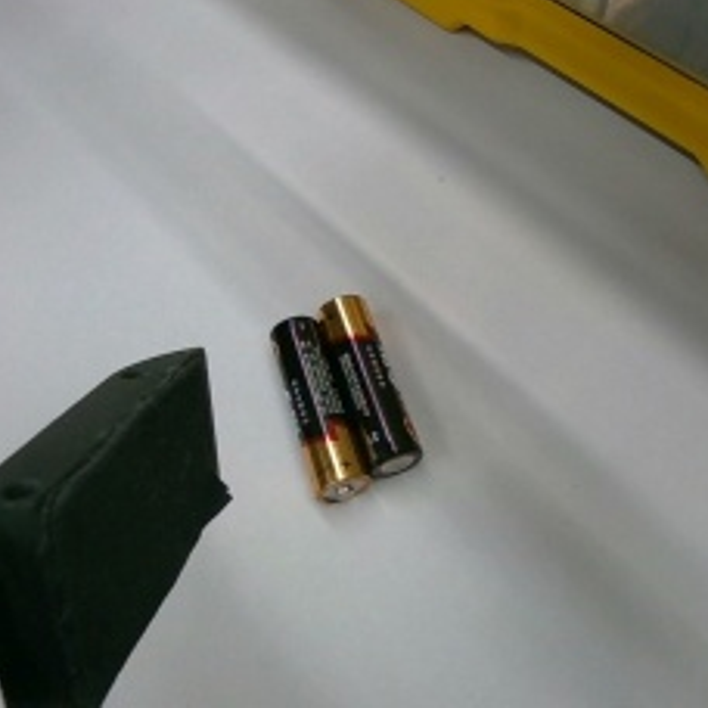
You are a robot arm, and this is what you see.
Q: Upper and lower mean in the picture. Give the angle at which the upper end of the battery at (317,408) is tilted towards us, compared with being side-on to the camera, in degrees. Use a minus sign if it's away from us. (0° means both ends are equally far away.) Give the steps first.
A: Ends: upper (289,318); lower (346,499)
Axis, lower to upper (right, down, forward): (-0.30, -0.84, 0.45)
Result: -24
